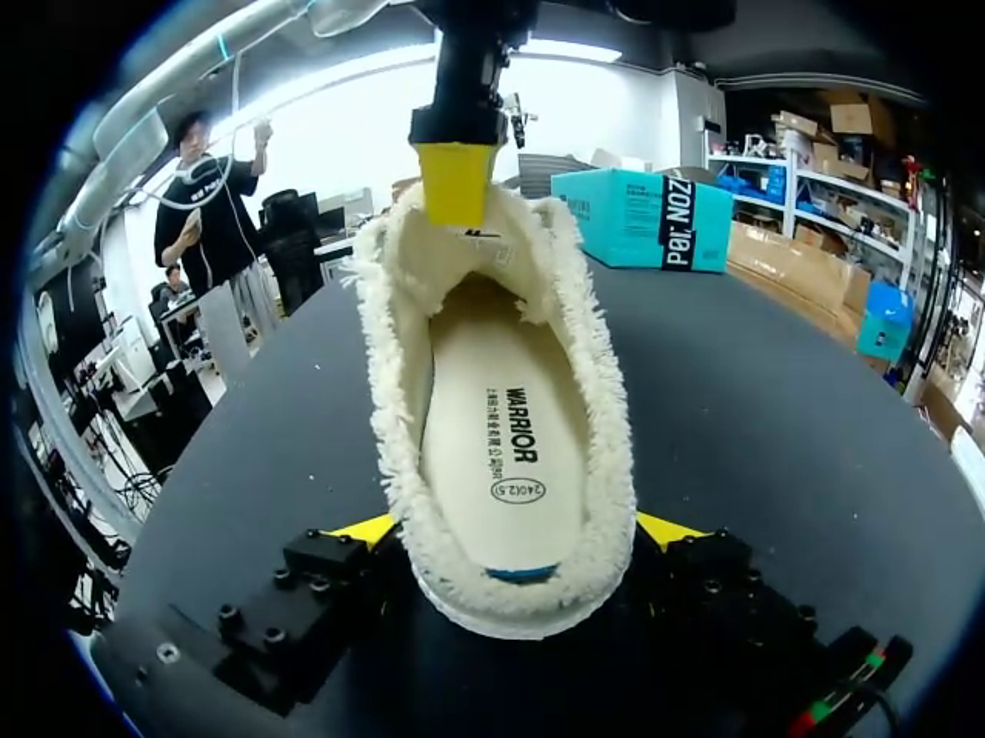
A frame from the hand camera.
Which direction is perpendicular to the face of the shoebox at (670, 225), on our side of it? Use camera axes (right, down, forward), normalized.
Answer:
x=0.08, y=0.53, z=-0.85
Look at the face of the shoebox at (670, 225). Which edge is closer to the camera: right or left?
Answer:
the left edge
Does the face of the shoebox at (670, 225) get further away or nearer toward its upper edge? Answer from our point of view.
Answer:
nearer
